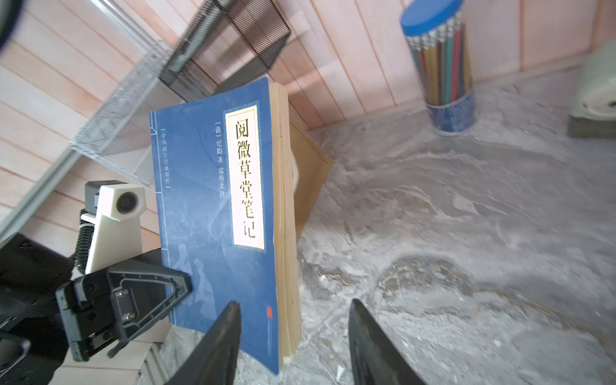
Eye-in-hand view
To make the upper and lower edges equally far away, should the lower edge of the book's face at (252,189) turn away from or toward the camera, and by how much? Turn it toward the camera by 1°.
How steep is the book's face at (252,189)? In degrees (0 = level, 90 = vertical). 37°.
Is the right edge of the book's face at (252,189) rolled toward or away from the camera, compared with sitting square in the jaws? Toward.
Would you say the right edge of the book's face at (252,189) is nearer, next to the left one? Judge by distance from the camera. Yep.
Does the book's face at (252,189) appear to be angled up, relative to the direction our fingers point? Yep.
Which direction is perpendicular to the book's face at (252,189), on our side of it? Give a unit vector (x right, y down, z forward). (-0.40, 0.03, -0.92)
